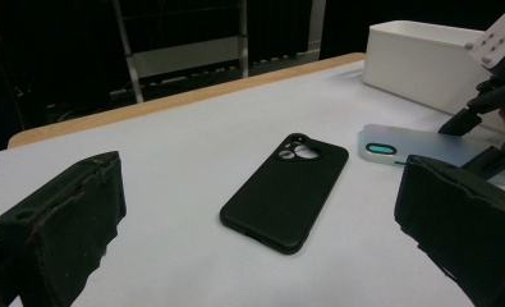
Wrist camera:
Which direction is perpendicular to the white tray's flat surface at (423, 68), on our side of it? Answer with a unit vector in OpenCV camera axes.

(-0.82, 0.37, -0.43)

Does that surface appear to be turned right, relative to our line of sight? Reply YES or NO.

NO

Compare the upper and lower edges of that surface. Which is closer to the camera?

upper

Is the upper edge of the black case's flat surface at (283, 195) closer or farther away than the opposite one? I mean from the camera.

farther away

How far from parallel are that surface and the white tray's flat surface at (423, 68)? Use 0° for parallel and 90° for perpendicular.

86 degrees

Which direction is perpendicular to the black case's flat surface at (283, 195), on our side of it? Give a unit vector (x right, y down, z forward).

(0.02, -0.81, -0.58)

